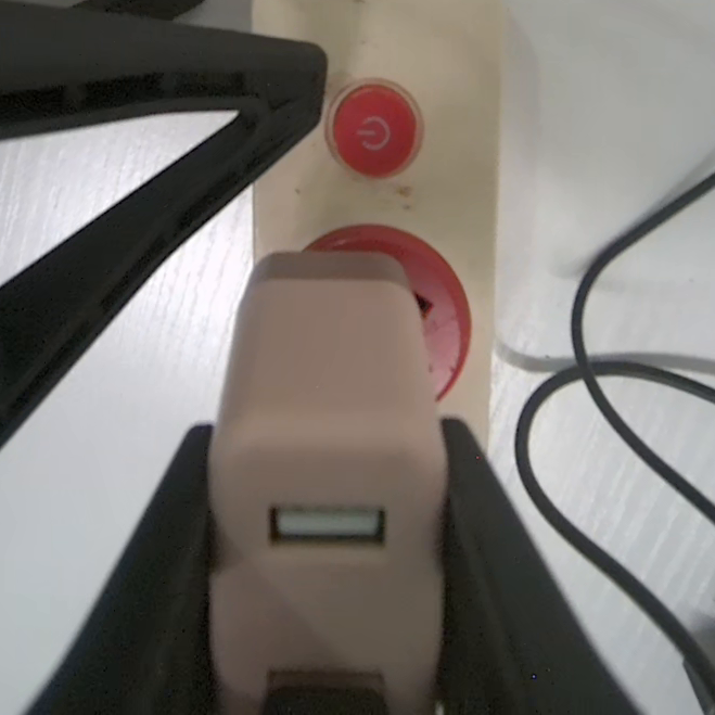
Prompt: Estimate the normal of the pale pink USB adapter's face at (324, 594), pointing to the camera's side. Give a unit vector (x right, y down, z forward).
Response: [0.07, 0.36, -0.93]

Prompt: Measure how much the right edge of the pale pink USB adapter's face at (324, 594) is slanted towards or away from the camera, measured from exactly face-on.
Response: 2 degrees away

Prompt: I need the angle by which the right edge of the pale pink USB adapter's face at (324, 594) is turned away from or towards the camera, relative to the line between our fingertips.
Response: 1 degree away

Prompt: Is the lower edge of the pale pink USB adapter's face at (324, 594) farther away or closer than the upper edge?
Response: farther away

